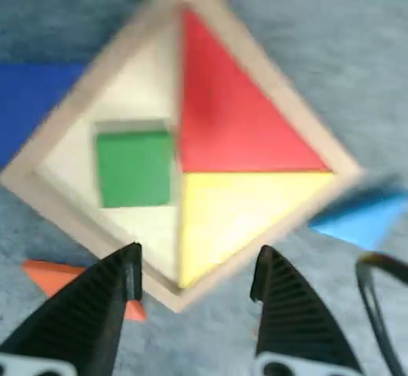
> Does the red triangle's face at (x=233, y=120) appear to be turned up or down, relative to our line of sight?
down
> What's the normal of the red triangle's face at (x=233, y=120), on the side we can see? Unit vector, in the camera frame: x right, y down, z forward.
x=0.07, y=0.39, z=-0.92
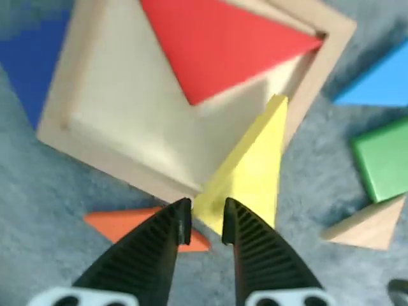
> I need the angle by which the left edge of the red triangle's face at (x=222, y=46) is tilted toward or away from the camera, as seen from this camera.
2° away
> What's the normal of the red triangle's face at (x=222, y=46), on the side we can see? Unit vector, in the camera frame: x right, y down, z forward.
x=-0.10, y=0.26, z=-0.96
